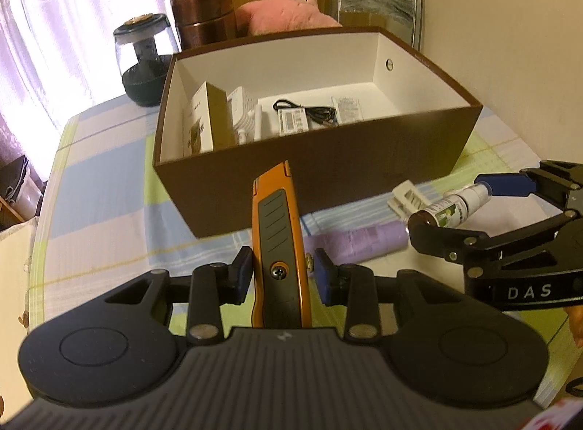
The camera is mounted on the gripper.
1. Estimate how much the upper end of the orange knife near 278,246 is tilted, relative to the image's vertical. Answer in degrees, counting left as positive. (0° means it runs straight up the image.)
5
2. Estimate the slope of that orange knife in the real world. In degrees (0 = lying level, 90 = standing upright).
5 degrees
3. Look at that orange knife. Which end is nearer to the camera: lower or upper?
the lower end
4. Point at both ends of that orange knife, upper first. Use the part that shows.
270,162 and 286,329
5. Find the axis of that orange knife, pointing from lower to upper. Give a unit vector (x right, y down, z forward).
(-0.11, -0.88, 0.47)
